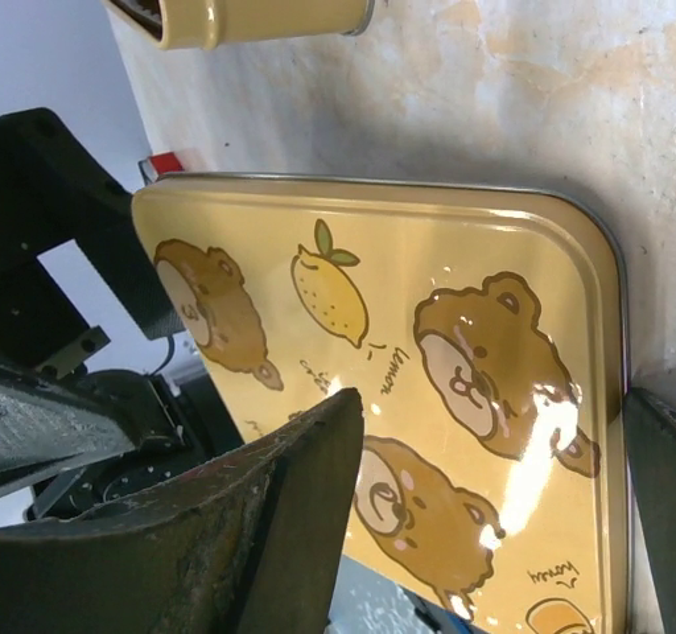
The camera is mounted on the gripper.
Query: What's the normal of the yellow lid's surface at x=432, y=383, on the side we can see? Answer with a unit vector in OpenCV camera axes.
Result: (-0.68, 0.47, -0.56)
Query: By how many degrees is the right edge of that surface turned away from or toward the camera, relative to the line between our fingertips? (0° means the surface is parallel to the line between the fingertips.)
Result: 30 degrees toward
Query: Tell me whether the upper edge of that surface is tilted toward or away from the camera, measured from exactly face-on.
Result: Toward
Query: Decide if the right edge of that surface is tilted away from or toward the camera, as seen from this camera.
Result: Toward
